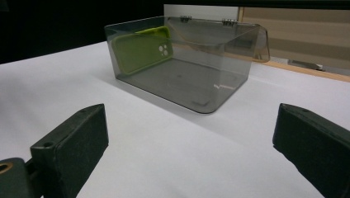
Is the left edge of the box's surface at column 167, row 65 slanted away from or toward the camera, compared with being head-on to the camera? Away
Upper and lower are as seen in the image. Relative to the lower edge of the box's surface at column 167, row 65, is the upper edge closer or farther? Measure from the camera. Closer
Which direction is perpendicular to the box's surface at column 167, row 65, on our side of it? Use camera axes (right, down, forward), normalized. x=-0.62, y=0.44, z=-0.65
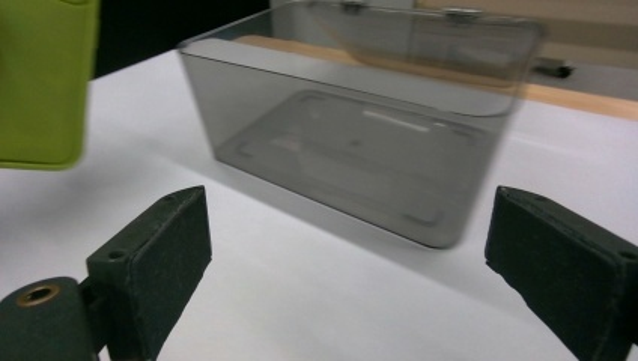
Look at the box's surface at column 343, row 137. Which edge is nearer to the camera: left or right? Right
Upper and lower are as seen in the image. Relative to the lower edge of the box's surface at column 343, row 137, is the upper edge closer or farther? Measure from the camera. Closer
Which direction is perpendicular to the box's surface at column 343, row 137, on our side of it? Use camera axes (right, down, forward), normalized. x=-0.53, y=0.58, z=-0.62
